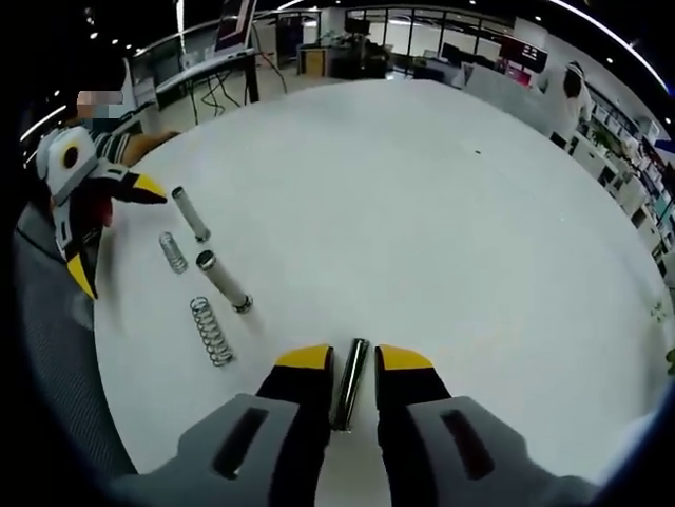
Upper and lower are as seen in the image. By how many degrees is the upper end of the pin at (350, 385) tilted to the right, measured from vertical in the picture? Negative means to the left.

13

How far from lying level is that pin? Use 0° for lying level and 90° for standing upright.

2 degrees

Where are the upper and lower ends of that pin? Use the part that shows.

(360, 338) and (339, 431)

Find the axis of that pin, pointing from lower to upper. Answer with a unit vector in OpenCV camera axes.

x=0.23, y=-0.81, z=0.54

